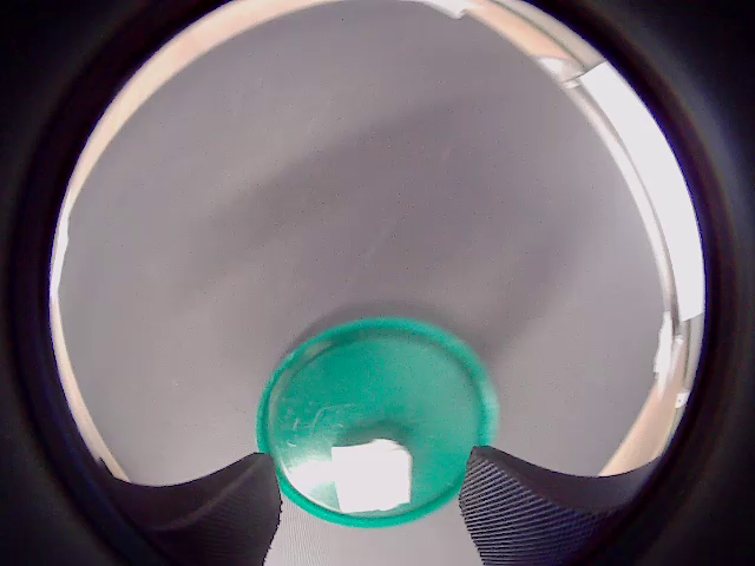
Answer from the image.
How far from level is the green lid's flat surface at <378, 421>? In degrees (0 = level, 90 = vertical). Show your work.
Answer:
Normal (right, down, forward): [0.14, -0.11, -0.98]
Up: [0.15, -0.08, -0.99]
Result: 2 deg
